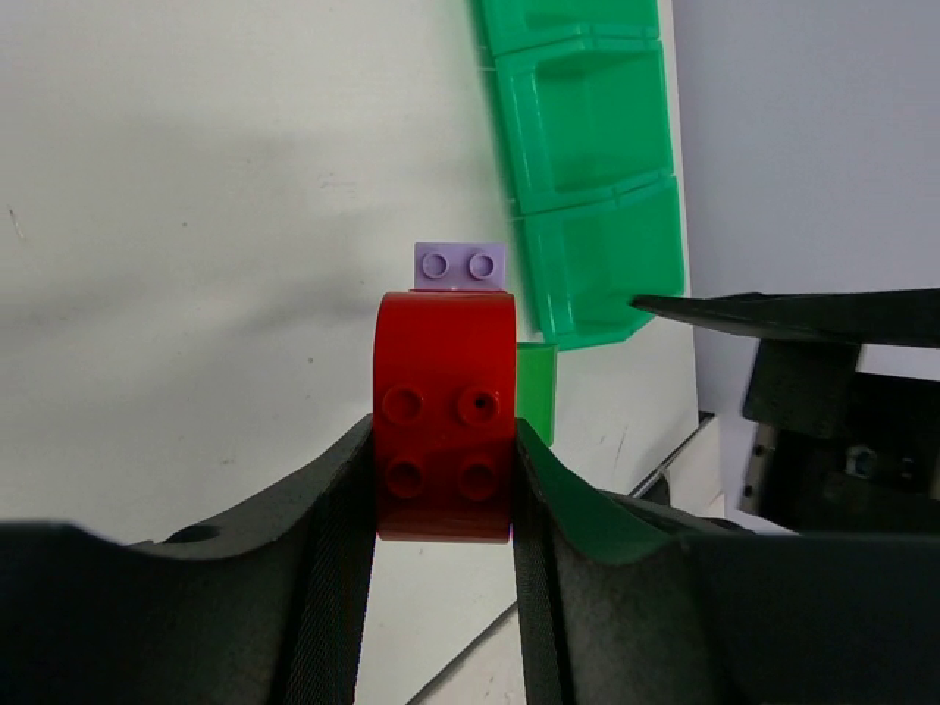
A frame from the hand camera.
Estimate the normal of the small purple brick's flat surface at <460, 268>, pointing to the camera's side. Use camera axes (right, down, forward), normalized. [0.01, -0.03, -1.00]
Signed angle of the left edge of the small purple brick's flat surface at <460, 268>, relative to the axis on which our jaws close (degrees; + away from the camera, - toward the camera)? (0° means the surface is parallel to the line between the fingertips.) -1
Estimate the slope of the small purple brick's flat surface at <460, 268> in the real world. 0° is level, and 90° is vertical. 47°
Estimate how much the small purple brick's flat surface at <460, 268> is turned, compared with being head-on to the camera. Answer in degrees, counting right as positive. 0
